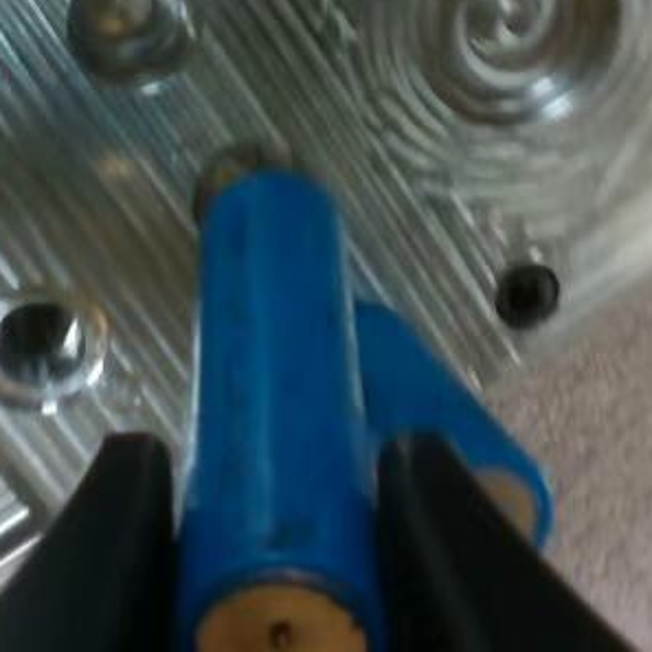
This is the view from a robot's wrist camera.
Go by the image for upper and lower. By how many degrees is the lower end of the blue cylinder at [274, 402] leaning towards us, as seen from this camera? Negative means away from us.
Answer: 60
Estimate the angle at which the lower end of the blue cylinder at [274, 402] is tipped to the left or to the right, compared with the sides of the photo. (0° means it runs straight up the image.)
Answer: 0°
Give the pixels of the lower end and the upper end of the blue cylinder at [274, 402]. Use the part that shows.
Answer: [276, 650] and [272, 172]
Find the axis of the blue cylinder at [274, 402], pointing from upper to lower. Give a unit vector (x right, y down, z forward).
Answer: (0.04, 0.49, -0.87)
